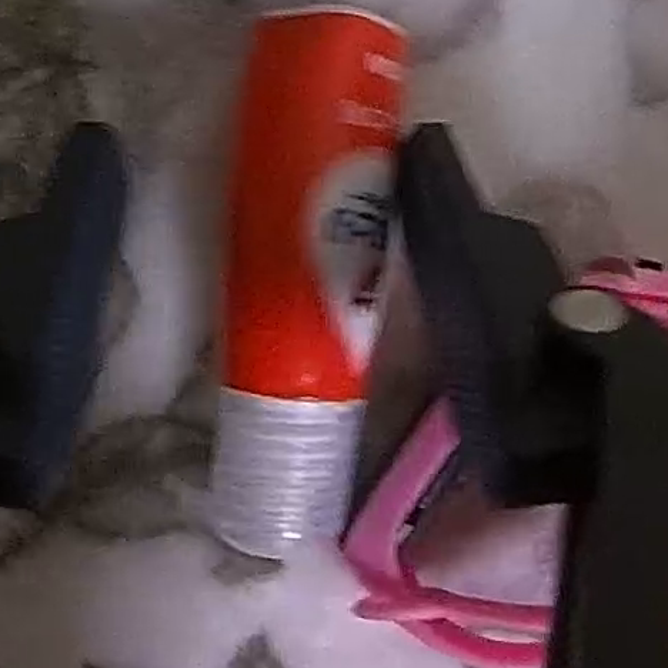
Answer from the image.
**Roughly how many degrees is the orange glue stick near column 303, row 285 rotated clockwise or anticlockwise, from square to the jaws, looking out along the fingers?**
clockwise by 7 degrees

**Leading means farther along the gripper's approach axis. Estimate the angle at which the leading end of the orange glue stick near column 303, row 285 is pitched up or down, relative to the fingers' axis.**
up by 57 degrees

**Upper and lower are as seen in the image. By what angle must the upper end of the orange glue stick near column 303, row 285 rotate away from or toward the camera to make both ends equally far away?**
turn it away from the camera by 6 degrees

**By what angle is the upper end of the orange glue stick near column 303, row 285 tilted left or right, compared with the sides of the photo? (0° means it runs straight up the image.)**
right by 6 degrees

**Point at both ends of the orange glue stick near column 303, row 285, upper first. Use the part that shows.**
column 331, row 7 and column 270, row 558

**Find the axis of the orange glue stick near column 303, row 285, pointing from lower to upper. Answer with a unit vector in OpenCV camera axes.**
(0.10, -0.98, -0.15)

